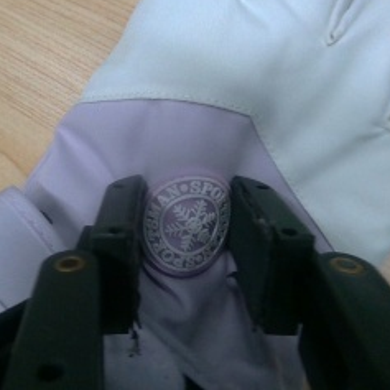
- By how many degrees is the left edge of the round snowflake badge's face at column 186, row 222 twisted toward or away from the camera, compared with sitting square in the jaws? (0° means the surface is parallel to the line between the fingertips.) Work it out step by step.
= Normal (right, down, forward): x=0.22, y=-0.14, z=-0.97
Line between the fingertips: x=0.99, y=0.00, z=0.13
Result: 5° toward
